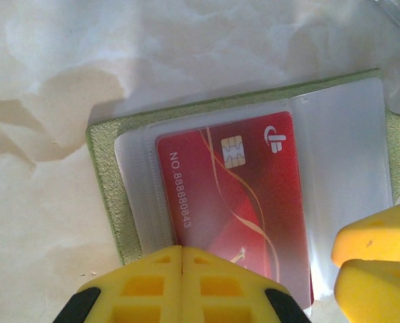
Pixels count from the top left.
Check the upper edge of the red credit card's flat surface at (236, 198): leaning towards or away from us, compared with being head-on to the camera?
towards us
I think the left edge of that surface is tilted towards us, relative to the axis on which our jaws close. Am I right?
yes
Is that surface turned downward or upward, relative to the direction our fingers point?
upward
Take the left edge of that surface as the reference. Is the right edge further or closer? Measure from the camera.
further
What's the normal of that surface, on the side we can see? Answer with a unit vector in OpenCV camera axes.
[0.40, 0.09, -0.91]
